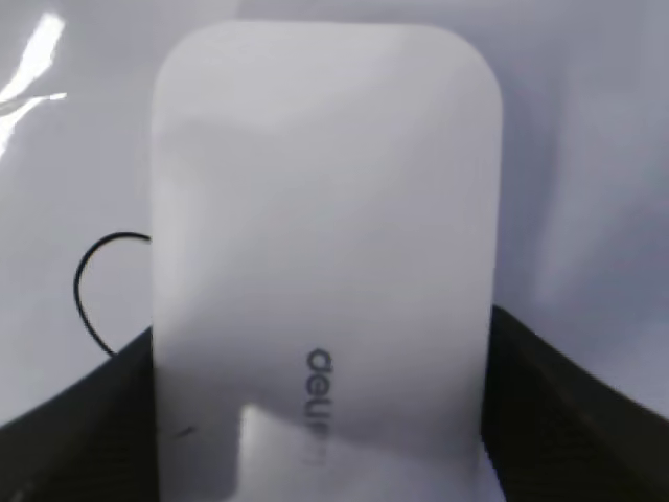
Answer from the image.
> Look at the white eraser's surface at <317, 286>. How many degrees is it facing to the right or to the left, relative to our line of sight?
0 deg
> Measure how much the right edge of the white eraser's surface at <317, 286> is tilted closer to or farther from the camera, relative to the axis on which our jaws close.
0 deg
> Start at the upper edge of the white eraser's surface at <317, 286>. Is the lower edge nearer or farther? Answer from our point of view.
farther
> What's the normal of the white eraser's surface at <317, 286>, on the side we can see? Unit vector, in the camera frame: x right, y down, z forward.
(0.03, 0.15, -0.99)
